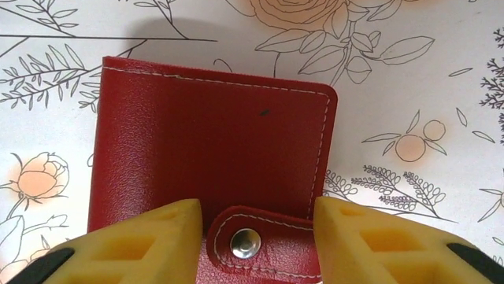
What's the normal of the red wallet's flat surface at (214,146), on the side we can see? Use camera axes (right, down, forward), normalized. (0.05, 0.23, -0.97)
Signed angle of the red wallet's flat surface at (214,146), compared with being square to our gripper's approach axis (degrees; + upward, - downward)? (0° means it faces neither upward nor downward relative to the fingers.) 20
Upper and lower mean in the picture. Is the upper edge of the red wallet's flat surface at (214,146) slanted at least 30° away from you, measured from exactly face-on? No
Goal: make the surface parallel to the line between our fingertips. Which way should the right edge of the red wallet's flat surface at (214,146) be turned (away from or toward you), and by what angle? Turn it 3° toward me
